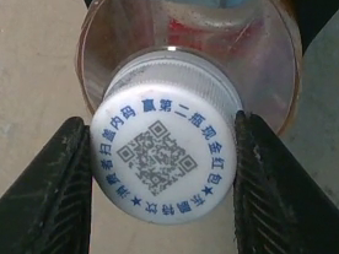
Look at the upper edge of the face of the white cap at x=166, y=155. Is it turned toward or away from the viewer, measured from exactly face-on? Toward the viewer
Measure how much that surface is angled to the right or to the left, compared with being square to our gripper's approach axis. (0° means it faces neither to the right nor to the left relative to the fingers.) 6° to the left
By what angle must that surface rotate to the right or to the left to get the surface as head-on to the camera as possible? Turn it 7° to the right
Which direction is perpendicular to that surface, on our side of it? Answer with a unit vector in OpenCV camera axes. x=-0.09, y=0.50, z=-0.86
